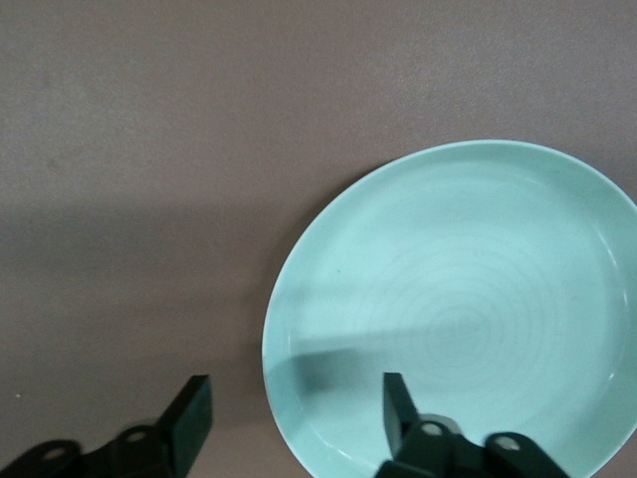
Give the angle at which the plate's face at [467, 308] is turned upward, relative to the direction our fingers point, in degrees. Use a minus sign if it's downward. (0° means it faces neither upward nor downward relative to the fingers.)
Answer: -7
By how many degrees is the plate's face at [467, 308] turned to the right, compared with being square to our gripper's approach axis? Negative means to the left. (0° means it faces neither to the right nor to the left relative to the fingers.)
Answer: 3
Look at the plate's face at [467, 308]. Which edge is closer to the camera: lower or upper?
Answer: upper
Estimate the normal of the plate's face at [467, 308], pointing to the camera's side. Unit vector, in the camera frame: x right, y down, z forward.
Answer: [0.05, 0.20, -0.98]
